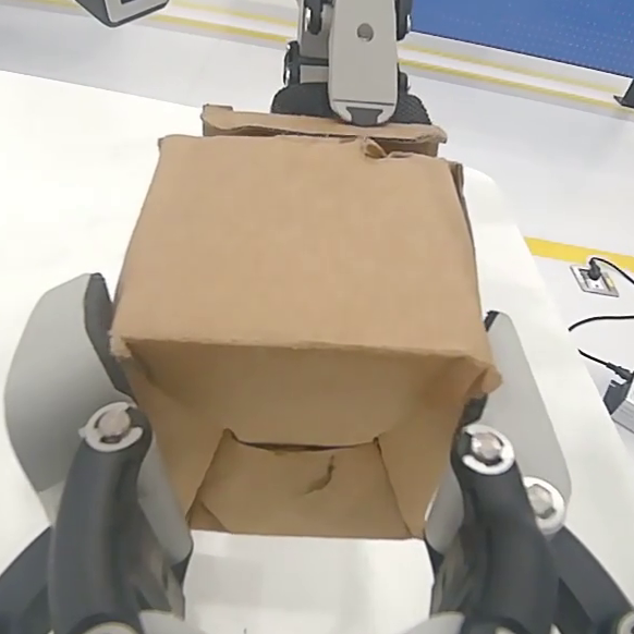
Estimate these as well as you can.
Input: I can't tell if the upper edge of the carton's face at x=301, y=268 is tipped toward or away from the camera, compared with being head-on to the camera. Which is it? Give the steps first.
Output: Normal (right, down, forward): [0.09, -0.62, -0.78]
Result: Away from the camera
